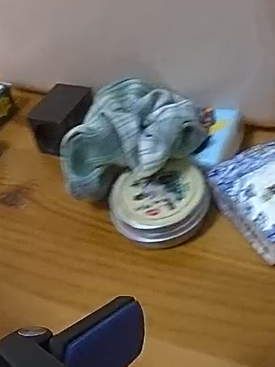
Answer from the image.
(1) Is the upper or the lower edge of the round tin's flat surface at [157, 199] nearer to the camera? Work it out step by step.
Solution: Normal (right, down, forward): x=-0.19, y=-0.64, z=-0.74
Result: The lower edge
